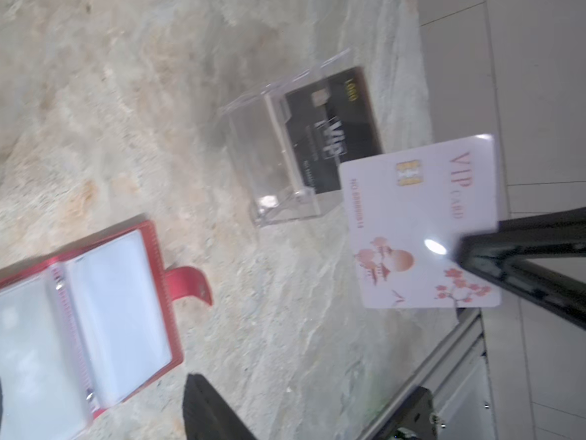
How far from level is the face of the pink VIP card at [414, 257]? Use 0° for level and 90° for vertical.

50°

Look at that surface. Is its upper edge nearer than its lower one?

yes

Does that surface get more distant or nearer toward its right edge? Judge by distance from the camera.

more distant

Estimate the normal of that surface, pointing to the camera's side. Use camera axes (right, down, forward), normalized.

(0.19, 0.35, -0.92)

